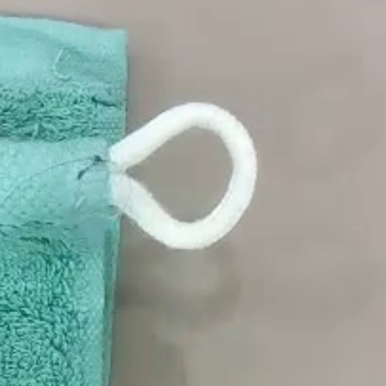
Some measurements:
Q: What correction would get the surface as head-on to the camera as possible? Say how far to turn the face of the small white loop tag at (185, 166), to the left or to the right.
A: Turn it 13 degrees to the left.
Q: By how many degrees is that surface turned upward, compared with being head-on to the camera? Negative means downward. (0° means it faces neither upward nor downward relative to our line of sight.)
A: -1
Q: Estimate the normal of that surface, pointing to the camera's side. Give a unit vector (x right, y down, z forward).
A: x=0.23, y=0.06, z=-0.97
